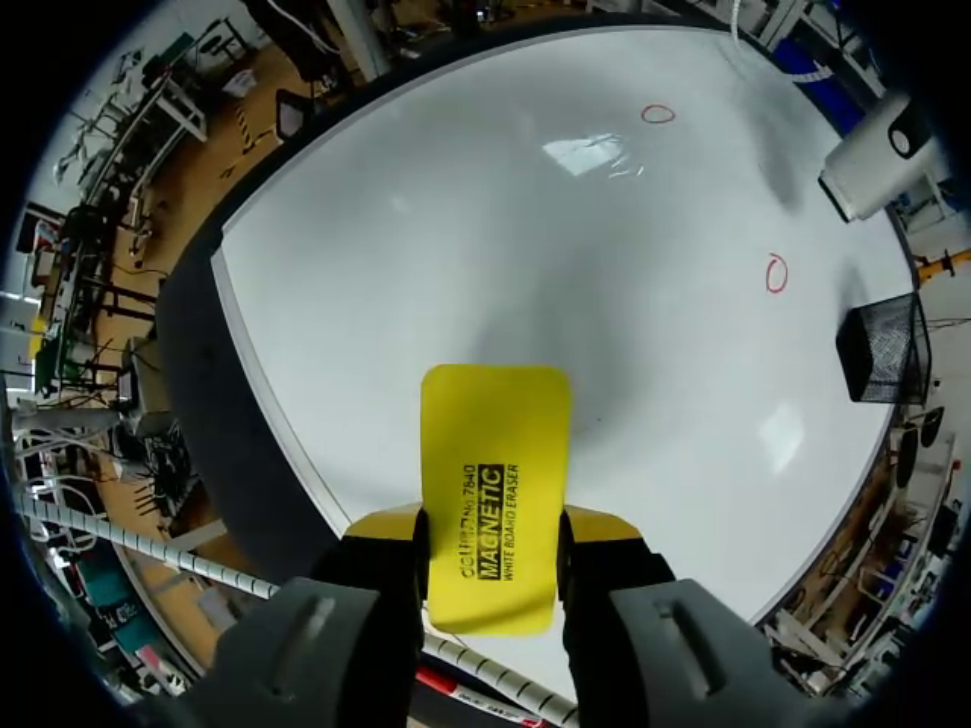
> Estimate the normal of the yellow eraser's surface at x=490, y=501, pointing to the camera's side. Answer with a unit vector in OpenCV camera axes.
(-0.05, -0.11, -0.99)
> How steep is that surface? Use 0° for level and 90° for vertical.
3°
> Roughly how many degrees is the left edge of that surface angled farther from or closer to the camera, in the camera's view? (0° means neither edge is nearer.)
2° farther
